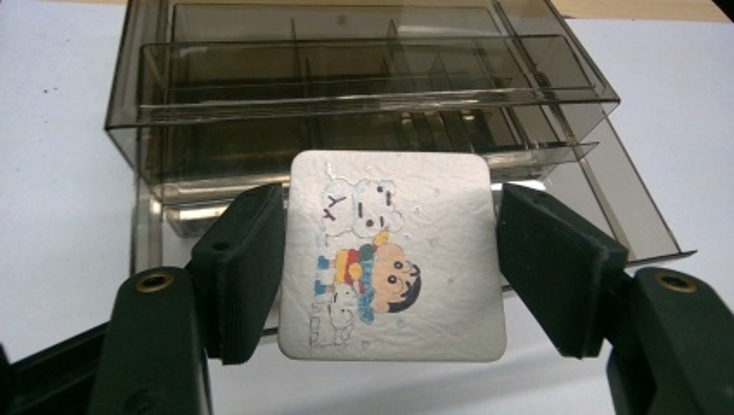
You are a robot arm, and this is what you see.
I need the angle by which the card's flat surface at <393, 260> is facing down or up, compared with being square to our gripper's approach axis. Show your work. Normal (right, down, forward): [0.05, -0.32, -0.95]
Fingers: [0.00, -0.30, 0.95]
Result: 36° up.
